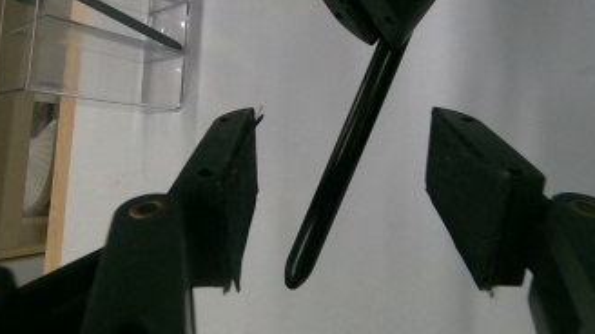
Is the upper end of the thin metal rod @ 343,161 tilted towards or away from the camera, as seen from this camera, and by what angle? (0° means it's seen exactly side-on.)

5 degrees towards.

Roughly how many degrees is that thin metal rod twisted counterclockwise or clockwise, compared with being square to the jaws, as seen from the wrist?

23 degrees clockwise.

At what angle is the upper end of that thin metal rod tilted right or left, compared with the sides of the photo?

22 degrees right.

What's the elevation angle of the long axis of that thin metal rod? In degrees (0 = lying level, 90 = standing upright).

7 degrees.

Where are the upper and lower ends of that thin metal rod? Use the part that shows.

393,39 and 290,287

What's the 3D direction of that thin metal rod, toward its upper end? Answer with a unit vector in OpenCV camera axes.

x=0.38, y=-0.92, z=-0.14

